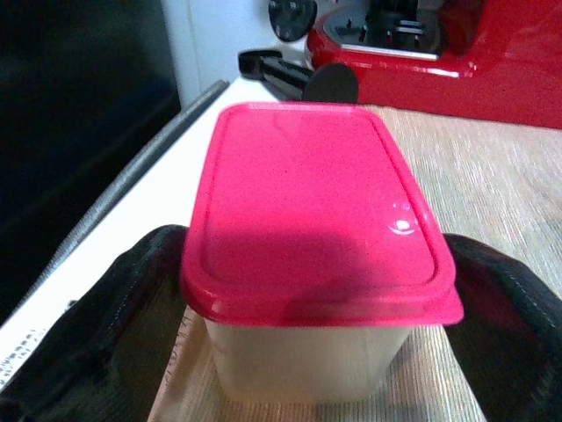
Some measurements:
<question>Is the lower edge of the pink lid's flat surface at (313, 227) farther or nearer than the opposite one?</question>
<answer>nearer</answer>
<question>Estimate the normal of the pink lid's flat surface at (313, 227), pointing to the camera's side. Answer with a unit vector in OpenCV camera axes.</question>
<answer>(0.02, -0.74, -0.67)</answer>
